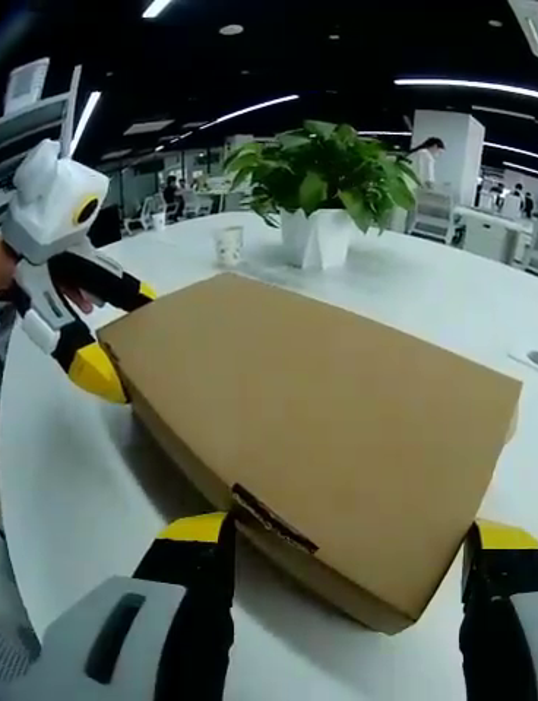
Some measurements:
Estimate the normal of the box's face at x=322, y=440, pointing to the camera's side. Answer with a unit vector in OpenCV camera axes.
(-0.10, -0.84, -0.54)

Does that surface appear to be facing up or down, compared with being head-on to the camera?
up

